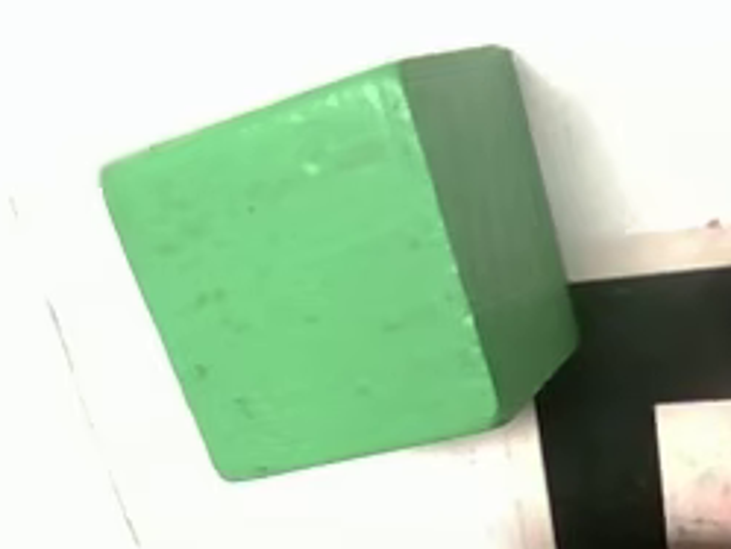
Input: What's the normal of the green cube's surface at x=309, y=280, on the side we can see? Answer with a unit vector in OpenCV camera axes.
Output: x=-0.36, y=0.19, z=-0.91
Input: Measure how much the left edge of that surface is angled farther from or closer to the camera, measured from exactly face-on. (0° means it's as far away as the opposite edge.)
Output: 24 degrees farther from the camera
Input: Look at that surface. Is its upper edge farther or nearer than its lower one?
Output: nearer
